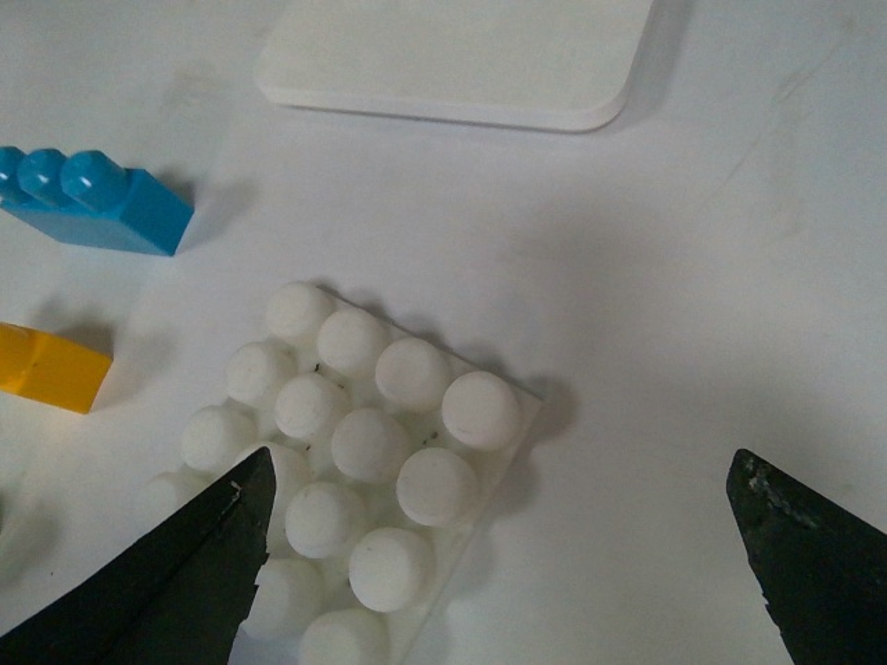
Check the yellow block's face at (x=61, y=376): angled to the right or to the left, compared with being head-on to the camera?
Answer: Right.
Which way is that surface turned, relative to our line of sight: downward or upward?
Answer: Down.
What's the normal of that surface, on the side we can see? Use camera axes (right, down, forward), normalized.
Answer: x=0.93, y=0.24, z=-0.29
